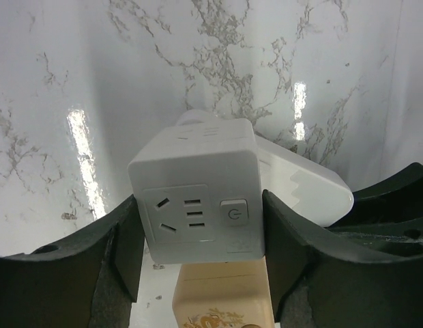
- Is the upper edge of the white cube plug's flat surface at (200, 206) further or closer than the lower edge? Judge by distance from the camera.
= closer
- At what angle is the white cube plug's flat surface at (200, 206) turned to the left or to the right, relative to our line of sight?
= 5 degrees to the left
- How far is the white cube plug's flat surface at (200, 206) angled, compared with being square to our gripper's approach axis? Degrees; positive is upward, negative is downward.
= 30
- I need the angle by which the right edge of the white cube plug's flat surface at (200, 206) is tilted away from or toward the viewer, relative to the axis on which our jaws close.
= 3 degrees toward the viewer
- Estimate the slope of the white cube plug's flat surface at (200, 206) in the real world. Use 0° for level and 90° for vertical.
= 20 degrees
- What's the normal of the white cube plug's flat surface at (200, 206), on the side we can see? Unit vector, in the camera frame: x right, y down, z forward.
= (-0.04, 0.35, -0.94)
